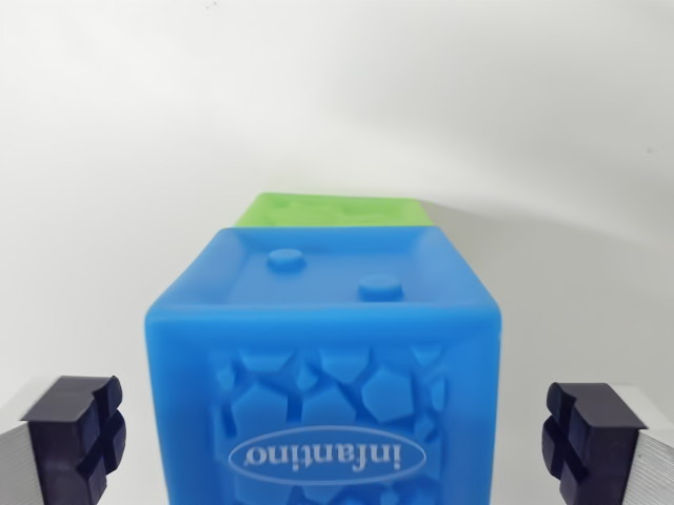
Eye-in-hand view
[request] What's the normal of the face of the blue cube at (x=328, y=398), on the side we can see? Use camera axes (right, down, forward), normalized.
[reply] (0.02, 0.29, -0.96)
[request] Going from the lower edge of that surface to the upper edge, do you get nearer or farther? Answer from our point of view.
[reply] Nearer
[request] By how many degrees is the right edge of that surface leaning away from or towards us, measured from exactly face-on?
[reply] 0°
